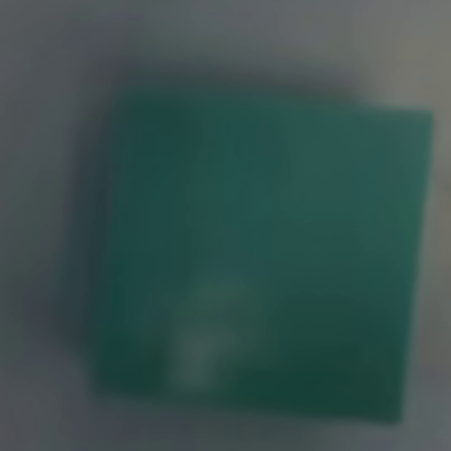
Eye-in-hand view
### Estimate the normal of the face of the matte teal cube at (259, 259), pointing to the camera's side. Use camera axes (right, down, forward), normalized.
(0.05, 0.00, -1.00)

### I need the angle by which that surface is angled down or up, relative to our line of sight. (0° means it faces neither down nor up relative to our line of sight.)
2 degrees down

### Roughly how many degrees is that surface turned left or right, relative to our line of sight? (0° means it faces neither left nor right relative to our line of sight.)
4 degrees right

